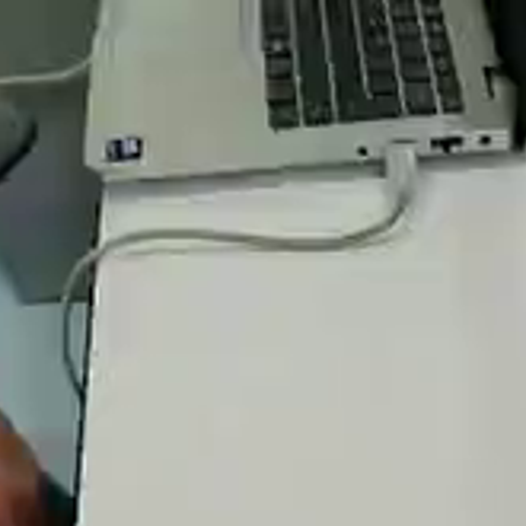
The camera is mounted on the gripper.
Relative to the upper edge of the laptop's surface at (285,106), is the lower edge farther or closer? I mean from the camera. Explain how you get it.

Normal (right, down, forward): [-0.15, -0.80, -0.58]
Result: closer

